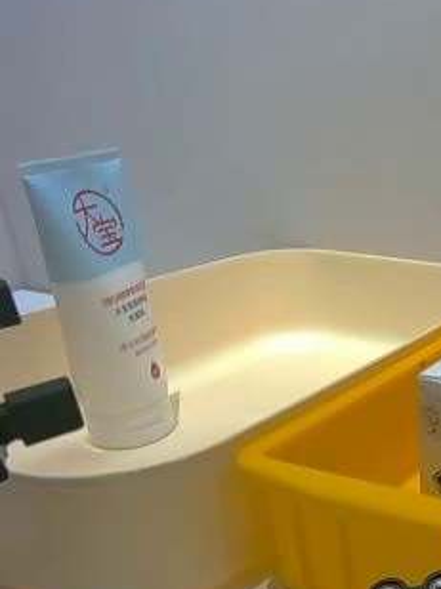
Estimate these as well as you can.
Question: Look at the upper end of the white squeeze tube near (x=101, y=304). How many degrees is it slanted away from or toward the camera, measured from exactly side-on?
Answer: toward the camera by 13 degrees

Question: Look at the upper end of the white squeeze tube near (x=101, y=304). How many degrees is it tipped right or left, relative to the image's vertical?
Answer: left by 13 degrees

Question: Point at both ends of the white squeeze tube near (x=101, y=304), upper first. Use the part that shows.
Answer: (x=67, y=150) and (x=133, y=448)

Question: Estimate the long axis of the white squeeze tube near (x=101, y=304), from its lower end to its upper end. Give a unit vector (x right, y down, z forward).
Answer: [-0.12, -0.97, -0.22]

